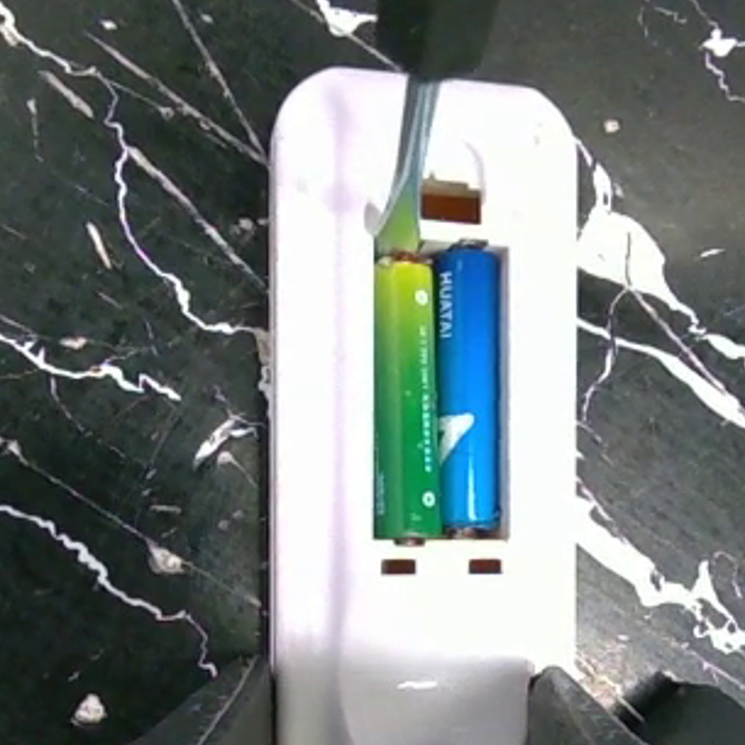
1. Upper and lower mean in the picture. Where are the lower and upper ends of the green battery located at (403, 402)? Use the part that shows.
(409, 541) and (397, 257)
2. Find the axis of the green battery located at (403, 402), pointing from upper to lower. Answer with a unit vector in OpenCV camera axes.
[0.04, 0.99, -0.16]
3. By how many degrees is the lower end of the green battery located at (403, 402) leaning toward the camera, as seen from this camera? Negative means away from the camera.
8
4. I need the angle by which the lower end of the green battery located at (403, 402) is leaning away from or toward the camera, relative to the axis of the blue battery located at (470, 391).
1° away.
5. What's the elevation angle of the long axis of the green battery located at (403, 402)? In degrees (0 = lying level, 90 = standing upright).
1°.
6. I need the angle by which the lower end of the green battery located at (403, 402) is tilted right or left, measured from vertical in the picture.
3° right.
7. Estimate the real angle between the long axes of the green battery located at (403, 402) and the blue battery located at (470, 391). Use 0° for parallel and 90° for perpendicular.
4°.
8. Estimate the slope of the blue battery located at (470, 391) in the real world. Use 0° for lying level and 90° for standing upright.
1°.
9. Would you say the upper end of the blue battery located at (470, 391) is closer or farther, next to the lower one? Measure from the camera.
Farther.
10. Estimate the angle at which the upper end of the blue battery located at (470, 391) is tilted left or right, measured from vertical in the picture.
1° right.
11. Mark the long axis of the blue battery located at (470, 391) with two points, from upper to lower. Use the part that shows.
(472, 245) and (468, 531)
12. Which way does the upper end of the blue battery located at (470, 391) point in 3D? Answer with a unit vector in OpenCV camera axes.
[0.02, -0.98, 0.18]
